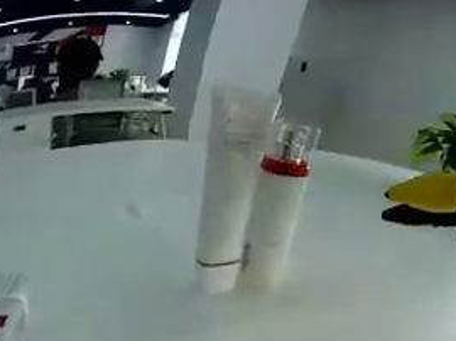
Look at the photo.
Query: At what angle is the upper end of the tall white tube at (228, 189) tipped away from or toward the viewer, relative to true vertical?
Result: away by 1 degree
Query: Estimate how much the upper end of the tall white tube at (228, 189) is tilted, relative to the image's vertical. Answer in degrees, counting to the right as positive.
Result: 11
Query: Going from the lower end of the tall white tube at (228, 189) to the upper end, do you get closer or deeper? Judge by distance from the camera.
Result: closer
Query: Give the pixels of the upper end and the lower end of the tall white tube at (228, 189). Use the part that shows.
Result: (251, 88) and (212, 293)
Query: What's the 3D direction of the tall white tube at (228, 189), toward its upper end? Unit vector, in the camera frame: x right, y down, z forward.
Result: (0.16, -0.96, -0.22)
